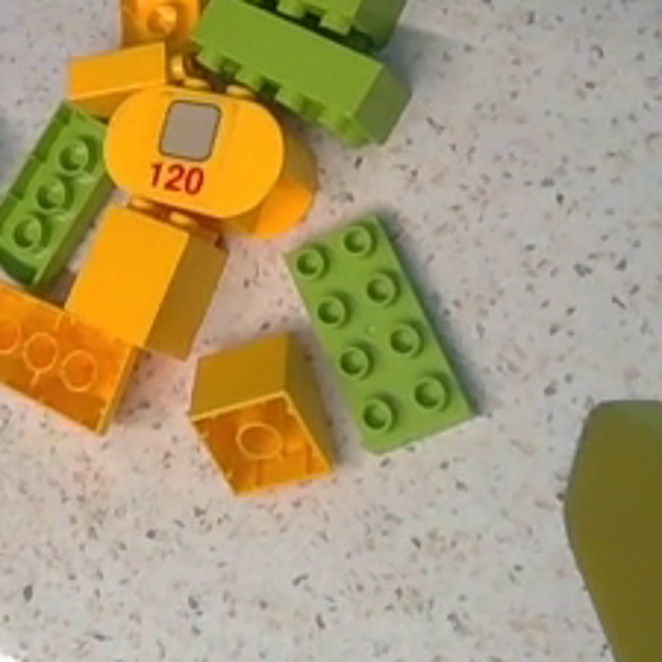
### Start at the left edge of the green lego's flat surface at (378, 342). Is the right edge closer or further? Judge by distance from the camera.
Closer.

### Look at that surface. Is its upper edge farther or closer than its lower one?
Farther.

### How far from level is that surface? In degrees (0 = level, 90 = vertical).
1 deg.

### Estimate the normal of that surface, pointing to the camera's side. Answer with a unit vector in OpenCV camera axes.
(-0.31, -0.15, -0.94)

